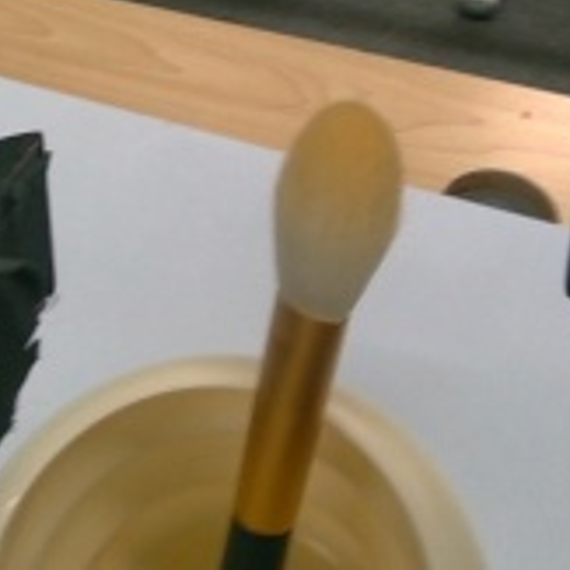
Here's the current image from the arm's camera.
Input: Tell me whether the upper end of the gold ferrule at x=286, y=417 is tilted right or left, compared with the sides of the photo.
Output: right
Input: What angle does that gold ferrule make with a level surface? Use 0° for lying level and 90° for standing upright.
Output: 58 degrees
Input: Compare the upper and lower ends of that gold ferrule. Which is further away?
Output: the lower end
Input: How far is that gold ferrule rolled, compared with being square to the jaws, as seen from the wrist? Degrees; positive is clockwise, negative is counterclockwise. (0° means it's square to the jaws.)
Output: 10
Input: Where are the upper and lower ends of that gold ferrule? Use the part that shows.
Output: x=313, y=310 and x=257, y=533
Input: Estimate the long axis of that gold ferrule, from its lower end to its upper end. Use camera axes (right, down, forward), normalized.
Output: x=0.21, y=-0.86, z=-0.46
